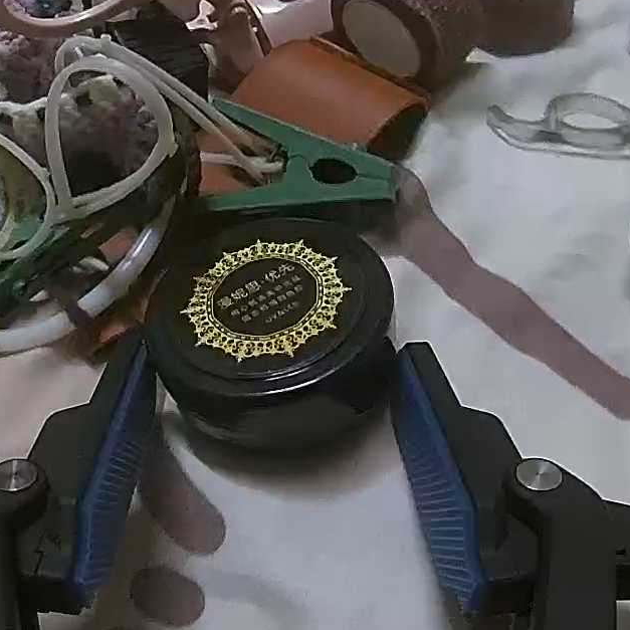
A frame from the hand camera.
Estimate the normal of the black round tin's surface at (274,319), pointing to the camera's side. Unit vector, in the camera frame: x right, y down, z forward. x=-0.09, y=-0.56, z=-0.82
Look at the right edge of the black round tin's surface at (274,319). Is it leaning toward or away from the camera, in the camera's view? Toward
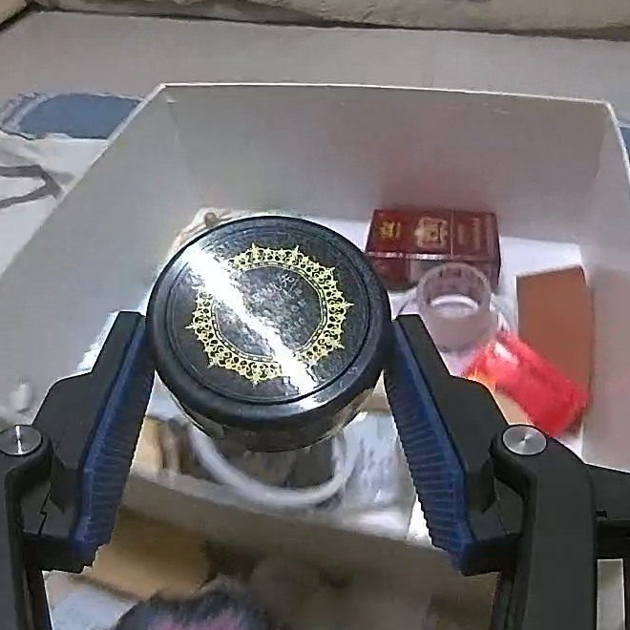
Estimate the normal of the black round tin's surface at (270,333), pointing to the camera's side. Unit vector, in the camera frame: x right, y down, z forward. x=0.00, y=-0.46, z=-0.89
